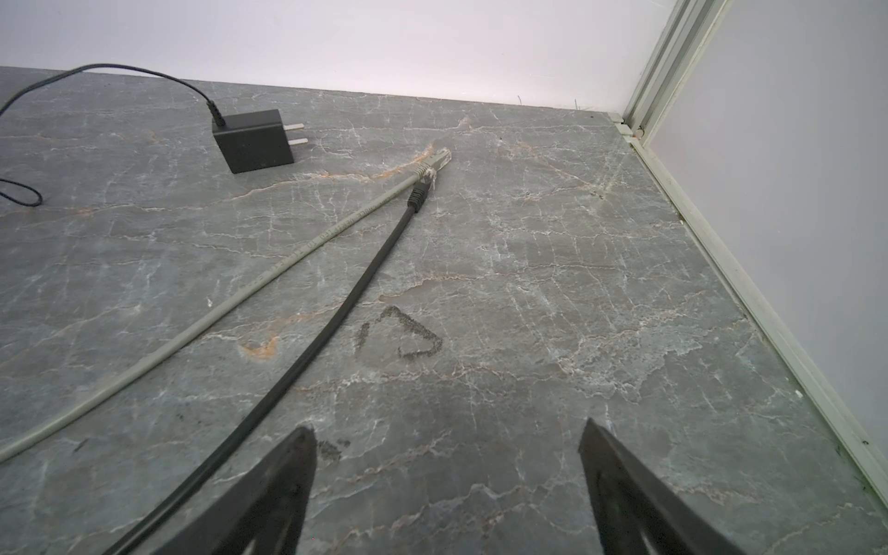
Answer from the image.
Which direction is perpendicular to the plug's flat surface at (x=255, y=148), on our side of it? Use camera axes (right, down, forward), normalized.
[0.38, 0.76, -0.53]
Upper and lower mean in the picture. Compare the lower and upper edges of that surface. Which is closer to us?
Upper.
